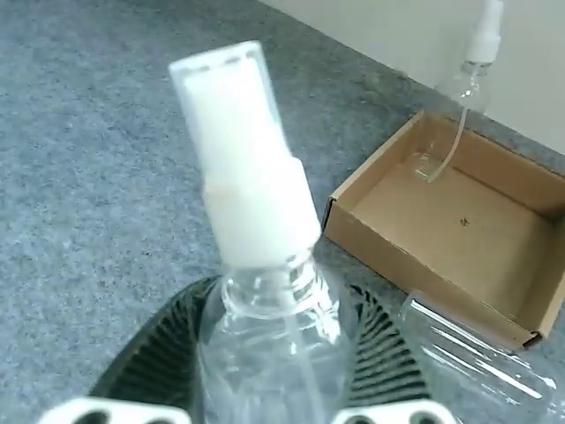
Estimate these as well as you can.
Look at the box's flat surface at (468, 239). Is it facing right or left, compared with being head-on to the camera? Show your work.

Normal (right, down, forward): [0.08, -0.63, -0.77]
Result: right

